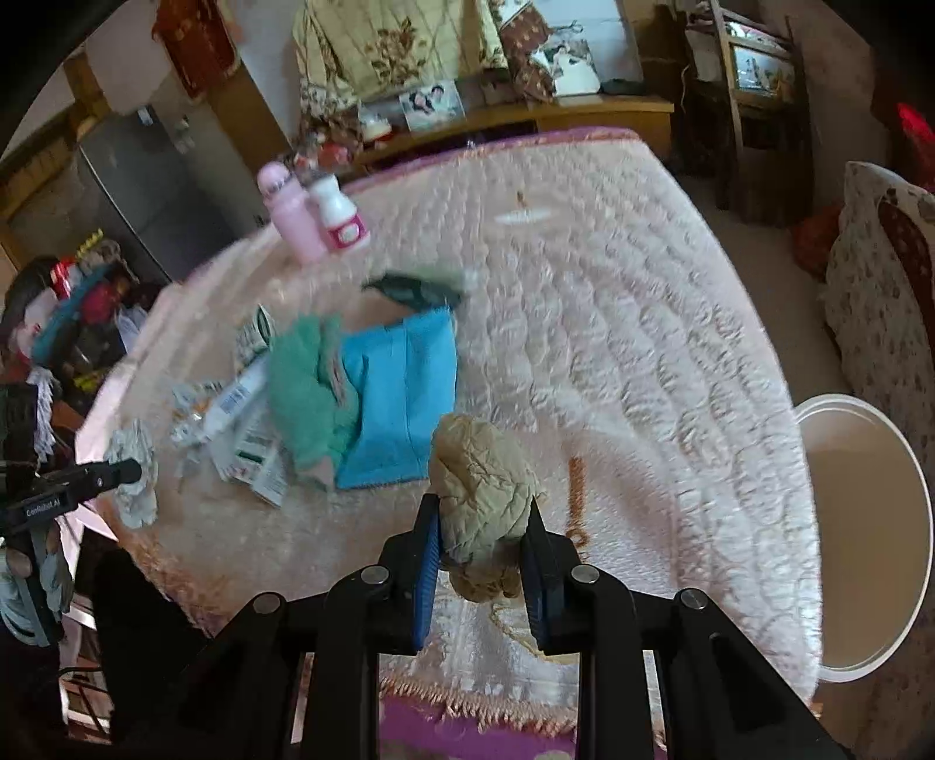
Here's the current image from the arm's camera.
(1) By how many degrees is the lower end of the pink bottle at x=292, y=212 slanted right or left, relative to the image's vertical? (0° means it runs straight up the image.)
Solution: 28 degrees right.
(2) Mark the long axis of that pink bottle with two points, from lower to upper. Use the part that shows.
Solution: x=318, y=260 and x=267, y=163
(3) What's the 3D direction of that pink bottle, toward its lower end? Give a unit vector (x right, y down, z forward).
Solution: x=0.27, y=0.68, z=0.68
